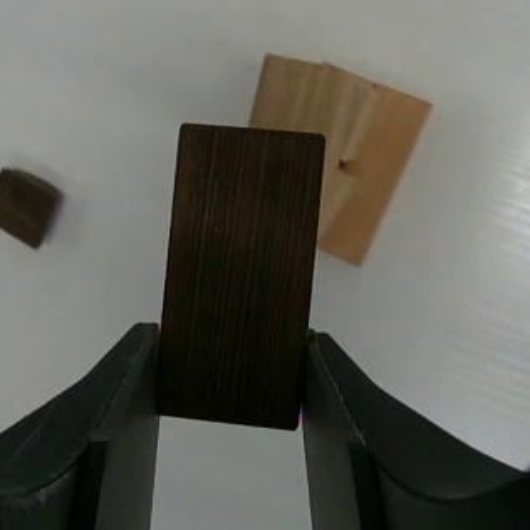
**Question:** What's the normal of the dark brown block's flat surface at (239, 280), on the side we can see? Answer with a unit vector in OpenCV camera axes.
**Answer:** (-0.10, 0.06, -0.99)

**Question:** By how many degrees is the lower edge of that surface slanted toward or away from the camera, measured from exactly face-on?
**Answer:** 5 deg away from the camera

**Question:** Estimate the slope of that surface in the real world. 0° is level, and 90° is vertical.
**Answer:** 12 deg

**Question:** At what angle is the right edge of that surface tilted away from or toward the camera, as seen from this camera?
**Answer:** 8 deg toward the camera

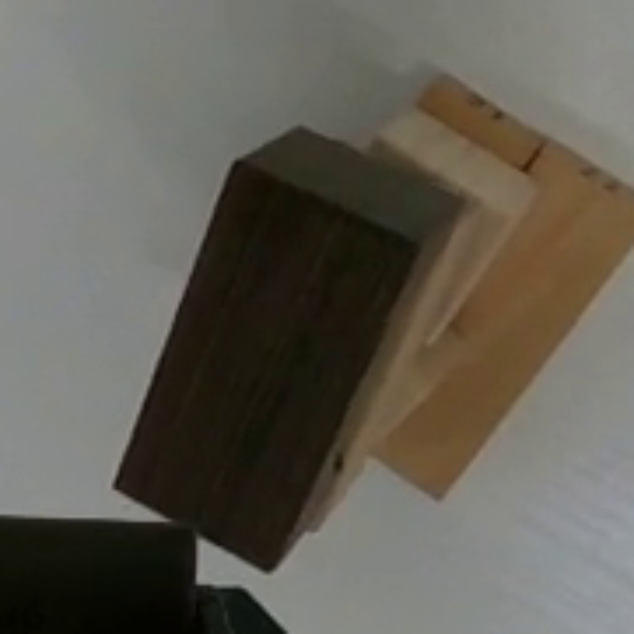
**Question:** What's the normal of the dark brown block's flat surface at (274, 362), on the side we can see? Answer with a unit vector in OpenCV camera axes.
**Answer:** (-0.29, 0.28, -0.91)

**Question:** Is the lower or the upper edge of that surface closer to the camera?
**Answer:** the upper edge

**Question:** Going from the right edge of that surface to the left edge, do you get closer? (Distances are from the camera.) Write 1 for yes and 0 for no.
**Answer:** 0

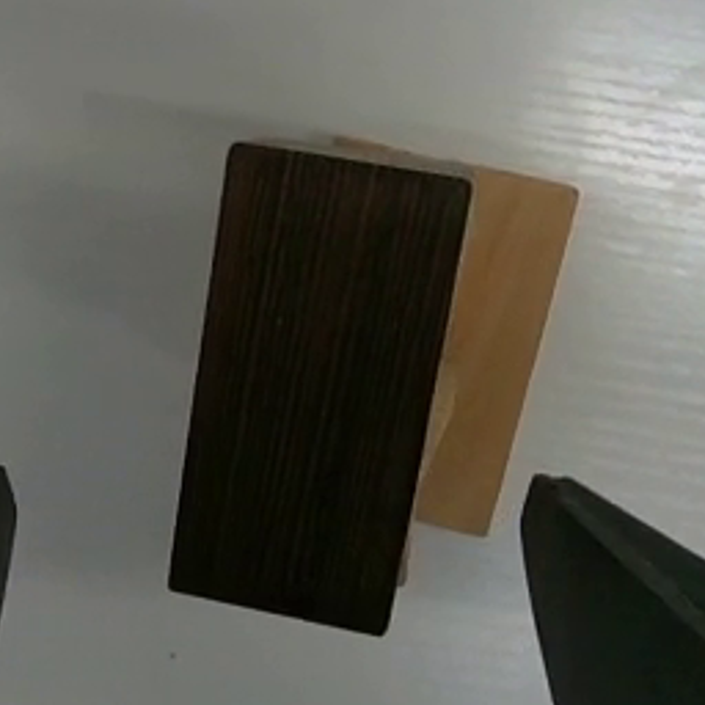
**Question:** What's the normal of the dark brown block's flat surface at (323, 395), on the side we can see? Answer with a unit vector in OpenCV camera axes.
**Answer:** (-0.09, 0.19, -0.98)

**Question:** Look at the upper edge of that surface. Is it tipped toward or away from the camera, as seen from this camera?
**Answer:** toward the camera

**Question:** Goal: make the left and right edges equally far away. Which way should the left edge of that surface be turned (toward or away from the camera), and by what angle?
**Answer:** turn it 7 deg toward the camera

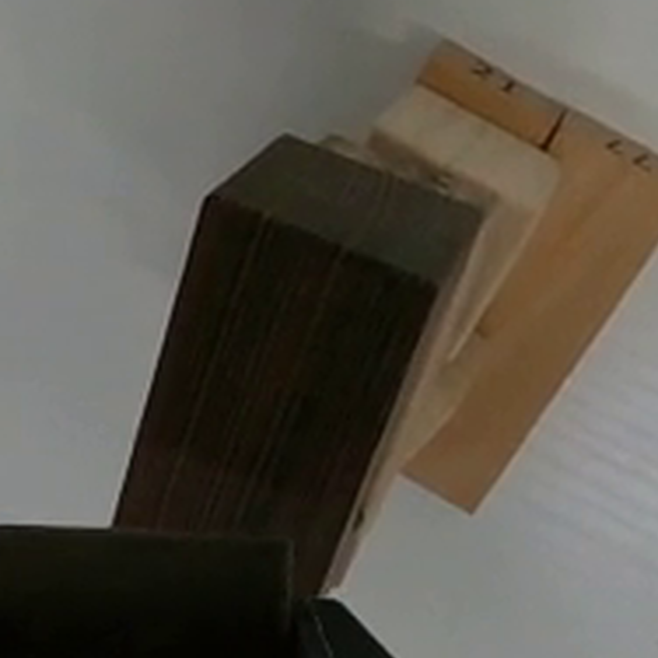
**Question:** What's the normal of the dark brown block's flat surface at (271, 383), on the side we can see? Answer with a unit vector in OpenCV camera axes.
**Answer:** (-0.26, 0.38, -0.89)

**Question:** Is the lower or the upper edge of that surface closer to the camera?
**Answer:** the upper edge

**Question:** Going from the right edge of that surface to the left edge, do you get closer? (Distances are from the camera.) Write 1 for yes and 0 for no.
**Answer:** 0

